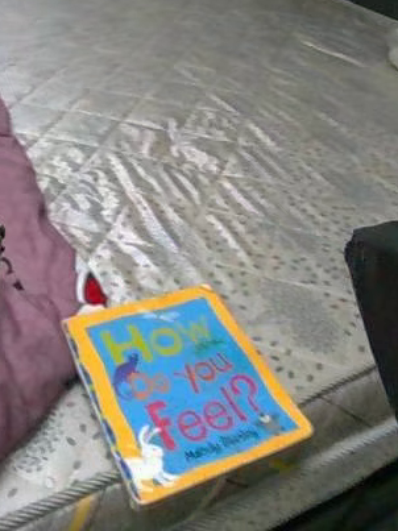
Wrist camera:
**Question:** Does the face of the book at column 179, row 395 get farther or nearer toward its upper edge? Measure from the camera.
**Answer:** farther

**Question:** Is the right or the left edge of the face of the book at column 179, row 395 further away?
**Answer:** the right edge

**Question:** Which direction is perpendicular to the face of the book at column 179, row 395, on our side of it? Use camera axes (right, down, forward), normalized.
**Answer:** [0.19, -0.73, -0.66]

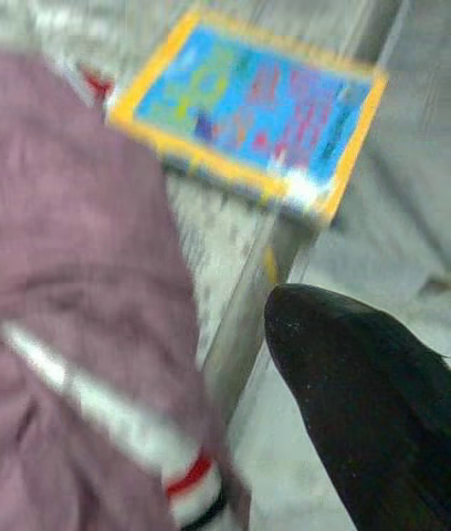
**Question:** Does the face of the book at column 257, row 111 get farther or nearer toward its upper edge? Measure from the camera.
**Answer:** farther

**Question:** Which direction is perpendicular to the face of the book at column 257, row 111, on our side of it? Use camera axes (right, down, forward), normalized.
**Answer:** [0.23, -0.42, -0.88]

